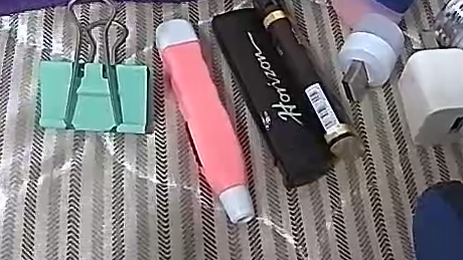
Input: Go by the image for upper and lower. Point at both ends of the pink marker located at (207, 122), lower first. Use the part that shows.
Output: (246, 224) and (169, 20)
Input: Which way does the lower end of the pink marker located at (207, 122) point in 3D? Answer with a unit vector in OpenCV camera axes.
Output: (0.34, 0.86, -0.39)
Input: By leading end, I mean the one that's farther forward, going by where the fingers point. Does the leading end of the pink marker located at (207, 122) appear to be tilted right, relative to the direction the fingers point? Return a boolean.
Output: False
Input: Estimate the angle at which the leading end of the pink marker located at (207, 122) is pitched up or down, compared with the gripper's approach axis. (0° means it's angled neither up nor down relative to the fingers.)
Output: Up by 37°.
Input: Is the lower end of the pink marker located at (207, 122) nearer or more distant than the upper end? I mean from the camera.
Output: Nearer.
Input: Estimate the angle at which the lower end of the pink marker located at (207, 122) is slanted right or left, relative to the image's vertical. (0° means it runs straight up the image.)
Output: Right by 21°.
